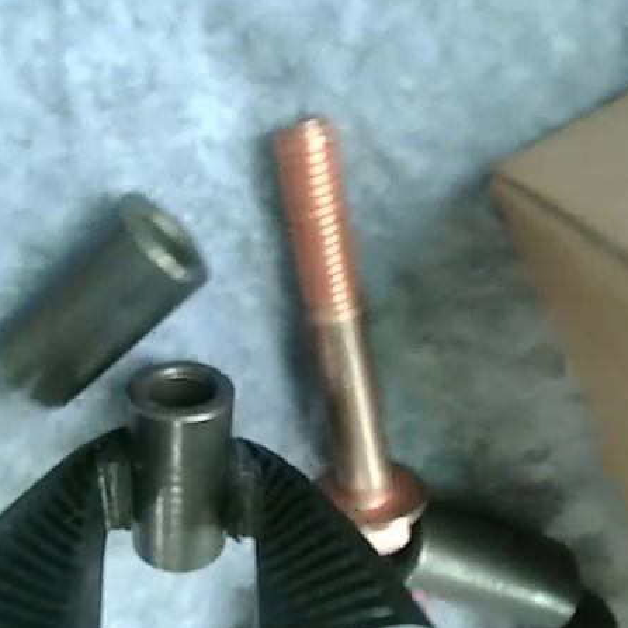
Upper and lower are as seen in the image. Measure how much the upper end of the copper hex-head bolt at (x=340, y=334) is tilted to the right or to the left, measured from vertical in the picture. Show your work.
Ends: upper (x=302, y=120); lower (x=380, y=554)
Result: left by 10 deg
